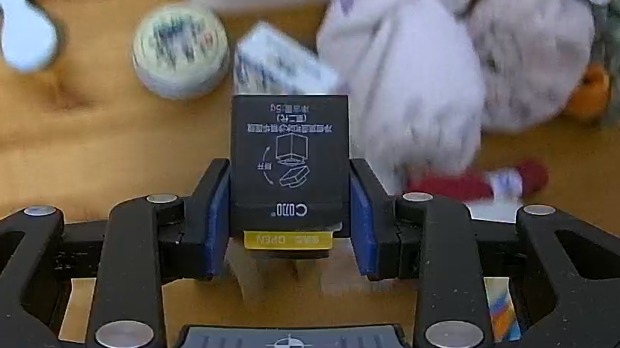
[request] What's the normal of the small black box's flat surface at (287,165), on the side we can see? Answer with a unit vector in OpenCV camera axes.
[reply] [0.06, -0.08, -1.00]
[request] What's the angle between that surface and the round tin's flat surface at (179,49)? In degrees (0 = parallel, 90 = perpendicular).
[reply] 14 degrees
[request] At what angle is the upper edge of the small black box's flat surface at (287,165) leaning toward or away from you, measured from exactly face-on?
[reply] away from me by 5 degrees
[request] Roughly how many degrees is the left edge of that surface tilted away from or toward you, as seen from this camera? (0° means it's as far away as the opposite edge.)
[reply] toward me by 1 degree
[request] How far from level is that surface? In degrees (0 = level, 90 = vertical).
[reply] 14 degrees
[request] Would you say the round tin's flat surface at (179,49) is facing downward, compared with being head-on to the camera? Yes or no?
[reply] no
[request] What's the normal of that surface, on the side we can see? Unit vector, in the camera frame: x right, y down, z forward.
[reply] [0.16, -0.30, -0.94]
